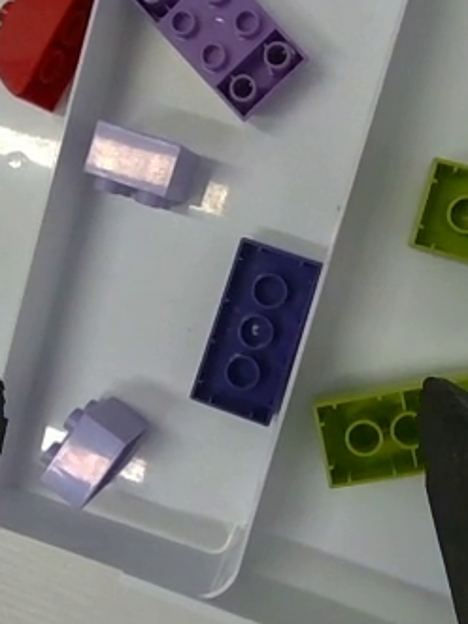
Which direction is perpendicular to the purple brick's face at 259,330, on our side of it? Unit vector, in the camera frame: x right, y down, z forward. [-0.22, 0.04, -0.97]
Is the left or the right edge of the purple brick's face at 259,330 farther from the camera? The left edge.
